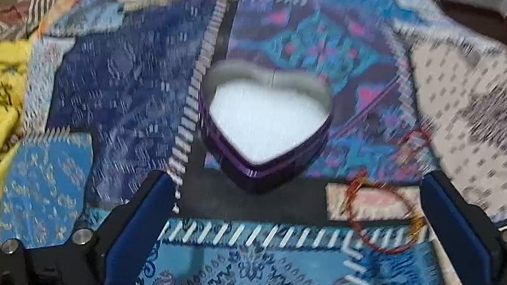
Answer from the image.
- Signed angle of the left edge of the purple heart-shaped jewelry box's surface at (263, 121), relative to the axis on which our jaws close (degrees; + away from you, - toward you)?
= -13
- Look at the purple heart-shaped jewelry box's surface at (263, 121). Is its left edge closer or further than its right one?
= Closer
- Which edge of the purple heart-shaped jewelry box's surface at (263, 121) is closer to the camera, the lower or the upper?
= The lower edge
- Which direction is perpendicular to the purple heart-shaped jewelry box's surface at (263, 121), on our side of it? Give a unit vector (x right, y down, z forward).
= (0.14, -0.69, -0.71)
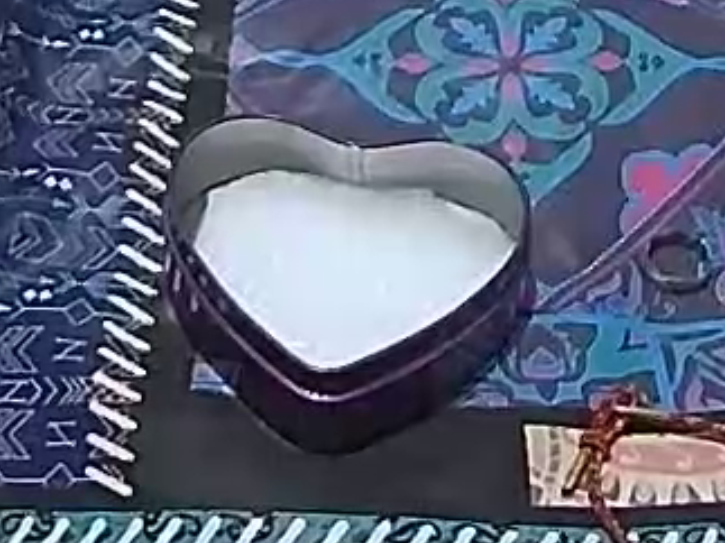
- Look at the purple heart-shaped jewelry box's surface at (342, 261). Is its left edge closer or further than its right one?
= Closer
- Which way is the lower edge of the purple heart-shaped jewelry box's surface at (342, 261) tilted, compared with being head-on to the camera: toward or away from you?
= Toward me
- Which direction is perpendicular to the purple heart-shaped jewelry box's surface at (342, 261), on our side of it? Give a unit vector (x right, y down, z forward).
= (0.10, -0.74, -0.67)
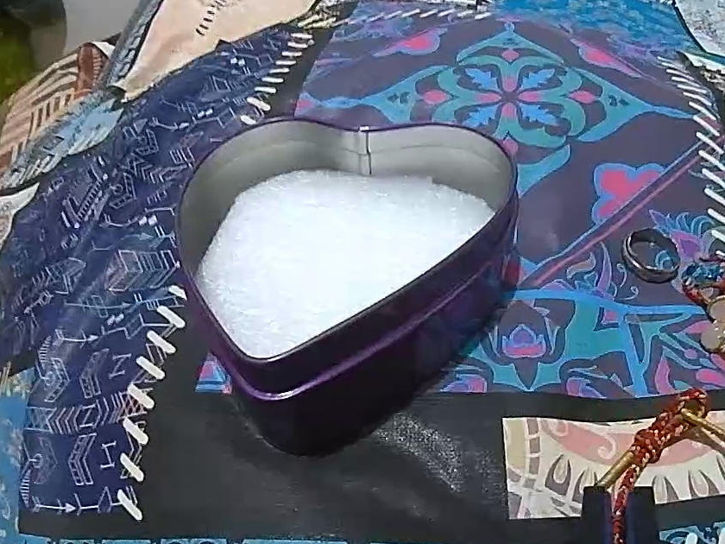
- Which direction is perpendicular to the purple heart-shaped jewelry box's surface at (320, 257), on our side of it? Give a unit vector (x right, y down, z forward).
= (-0.07, -0.80, -0.59)
